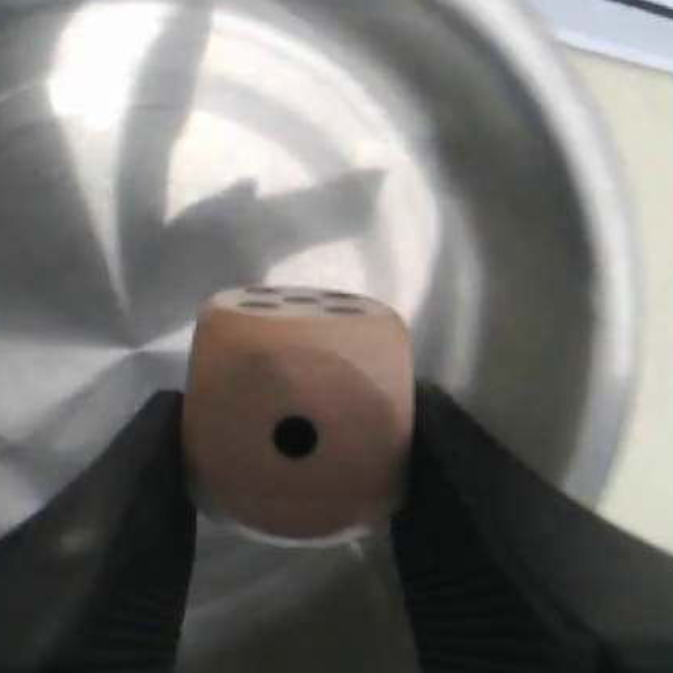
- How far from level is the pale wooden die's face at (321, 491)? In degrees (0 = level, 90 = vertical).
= 17°
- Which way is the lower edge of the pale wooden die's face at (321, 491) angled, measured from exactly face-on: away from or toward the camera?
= away from the camera
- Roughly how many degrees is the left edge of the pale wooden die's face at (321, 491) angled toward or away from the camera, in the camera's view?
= 0°
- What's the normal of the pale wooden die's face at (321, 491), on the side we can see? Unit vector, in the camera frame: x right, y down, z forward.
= [0.03, 0.20, -0.98]
